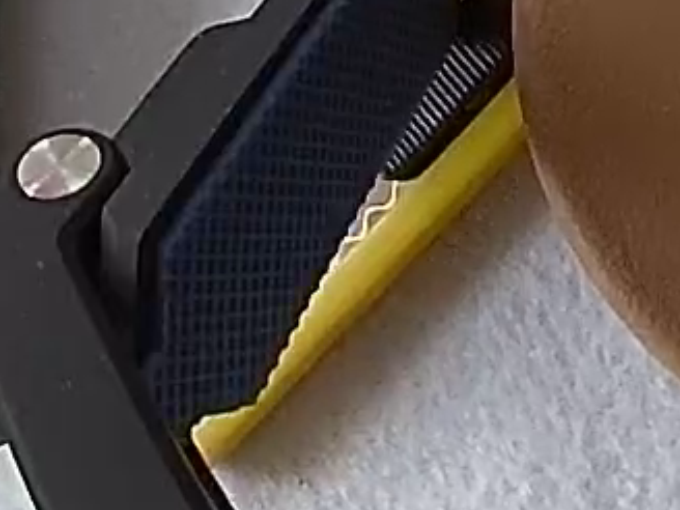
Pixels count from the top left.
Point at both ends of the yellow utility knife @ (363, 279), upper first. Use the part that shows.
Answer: (523, 90) and (208, 464)
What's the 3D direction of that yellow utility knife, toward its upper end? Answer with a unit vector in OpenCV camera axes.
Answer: x=0.54, y=-0.65, z=-0.54
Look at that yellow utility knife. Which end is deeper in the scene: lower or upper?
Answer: Lower
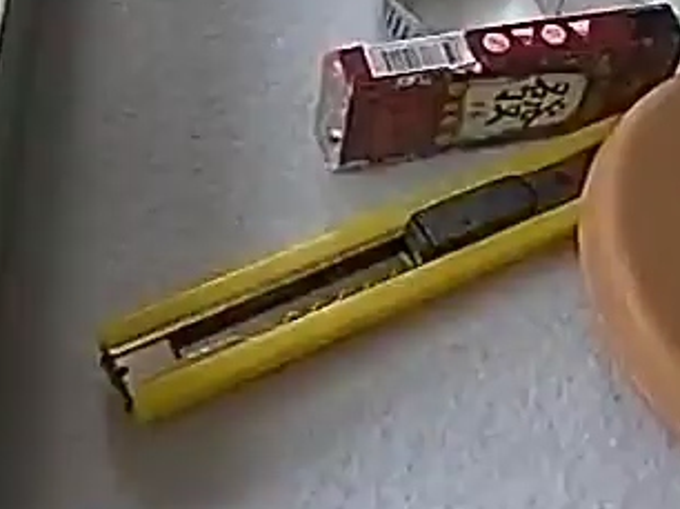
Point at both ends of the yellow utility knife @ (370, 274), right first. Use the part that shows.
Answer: (632, 161) and (107, 385)
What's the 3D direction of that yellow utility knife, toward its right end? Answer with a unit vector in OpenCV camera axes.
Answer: x=0.88, y=-0.37, z=0.30
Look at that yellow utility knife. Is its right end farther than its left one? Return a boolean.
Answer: True
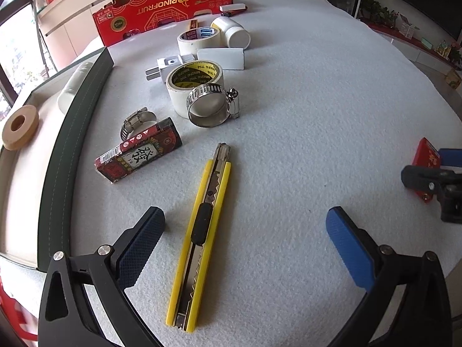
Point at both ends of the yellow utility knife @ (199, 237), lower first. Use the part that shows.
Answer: (179, 330) and (225, 143)
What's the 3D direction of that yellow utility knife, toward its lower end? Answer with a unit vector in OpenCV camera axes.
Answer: x=-0.21, y=0.87, z=-0.45
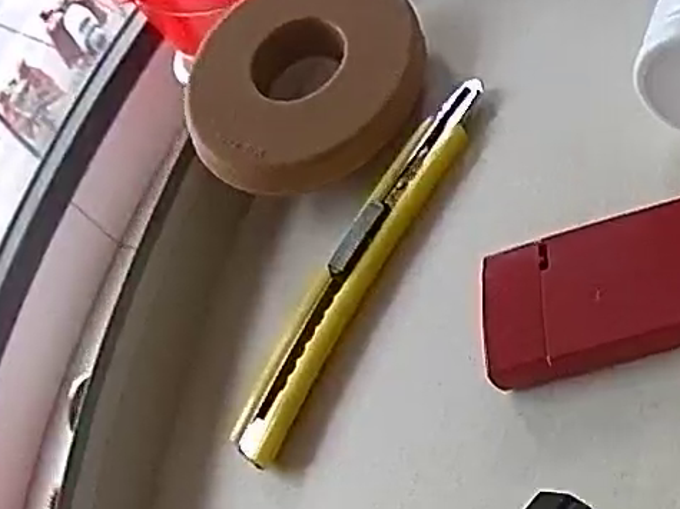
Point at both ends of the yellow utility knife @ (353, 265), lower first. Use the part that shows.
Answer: (244, 458) and (481, 84)
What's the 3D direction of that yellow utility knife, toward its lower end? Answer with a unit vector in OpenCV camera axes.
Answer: x=-0.58, y=0.81, z=-0.12
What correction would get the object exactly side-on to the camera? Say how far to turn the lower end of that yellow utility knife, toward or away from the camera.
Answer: Turn it away from the camera by 7°
